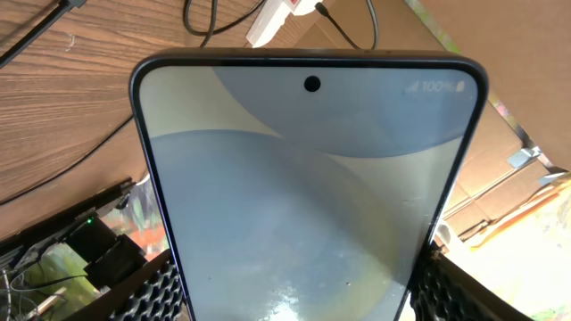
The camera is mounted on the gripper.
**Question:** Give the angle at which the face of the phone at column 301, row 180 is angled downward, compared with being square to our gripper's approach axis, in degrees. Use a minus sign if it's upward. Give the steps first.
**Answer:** Normal (right, down, forward): (-0.02, 0.49, -0.87)
Fingers: (0.01, -0.44, 0.90)
Result: 3

